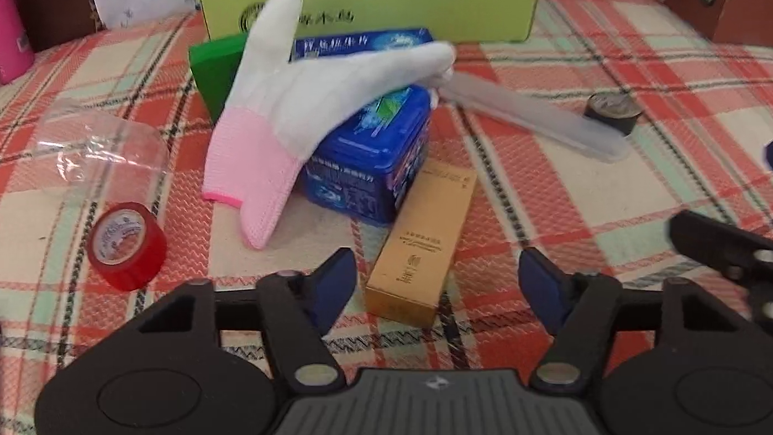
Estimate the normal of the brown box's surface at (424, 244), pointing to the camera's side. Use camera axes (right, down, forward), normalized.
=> [0.01, -0.61, -0.79]
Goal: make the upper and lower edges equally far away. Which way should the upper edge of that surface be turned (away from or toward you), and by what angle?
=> turn it toward me by 34 degrees
